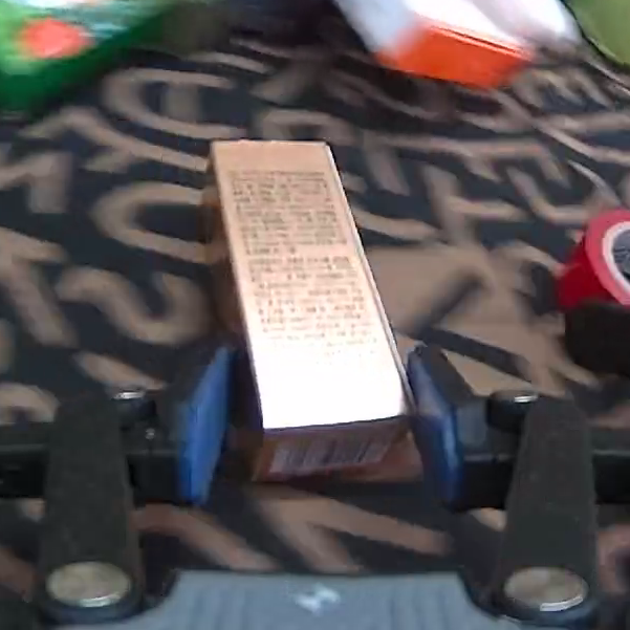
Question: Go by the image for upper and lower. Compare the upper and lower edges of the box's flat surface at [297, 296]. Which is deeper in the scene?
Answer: the upper edge

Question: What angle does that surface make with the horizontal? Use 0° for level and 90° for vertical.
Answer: 5 degrees

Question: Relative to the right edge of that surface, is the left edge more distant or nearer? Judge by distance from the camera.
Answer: nearer

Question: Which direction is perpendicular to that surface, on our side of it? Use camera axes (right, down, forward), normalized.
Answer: (0.17, -0.55, -0.82)

